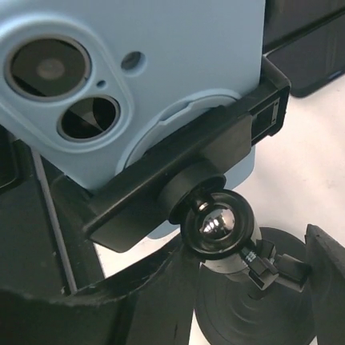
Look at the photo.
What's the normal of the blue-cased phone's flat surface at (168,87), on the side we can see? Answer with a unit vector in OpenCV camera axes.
x=0.53, y=0.63, z=-0.57
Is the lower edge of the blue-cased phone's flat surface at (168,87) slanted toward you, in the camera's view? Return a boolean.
false
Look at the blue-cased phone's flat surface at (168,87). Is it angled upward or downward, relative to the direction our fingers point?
down
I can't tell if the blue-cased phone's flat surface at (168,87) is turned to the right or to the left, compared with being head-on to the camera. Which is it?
right
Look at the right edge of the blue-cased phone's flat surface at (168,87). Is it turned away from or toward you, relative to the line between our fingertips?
away
